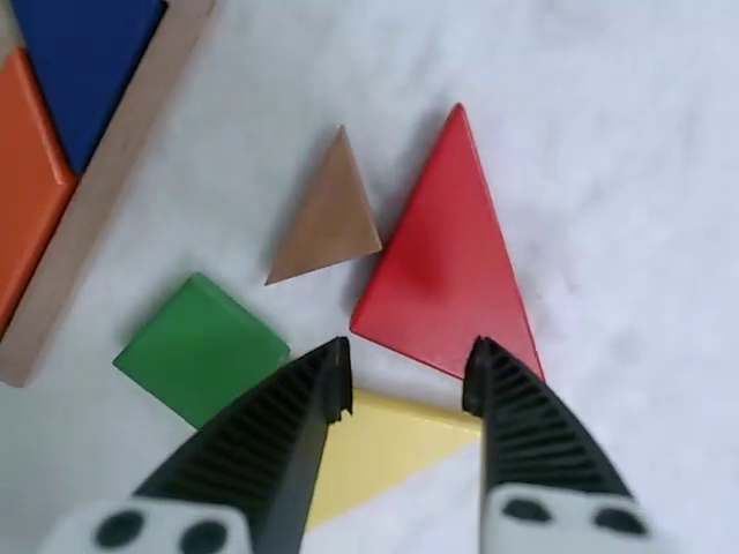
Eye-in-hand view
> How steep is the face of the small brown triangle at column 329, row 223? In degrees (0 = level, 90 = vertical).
4 deg
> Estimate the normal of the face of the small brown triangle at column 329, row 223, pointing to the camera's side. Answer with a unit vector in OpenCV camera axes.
(-0.07, 0.20, -0.98)
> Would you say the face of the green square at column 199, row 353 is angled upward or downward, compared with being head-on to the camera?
Downward
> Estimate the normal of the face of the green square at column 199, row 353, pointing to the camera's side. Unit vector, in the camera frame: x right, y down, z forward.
(0.03, 0.21, -0.98)
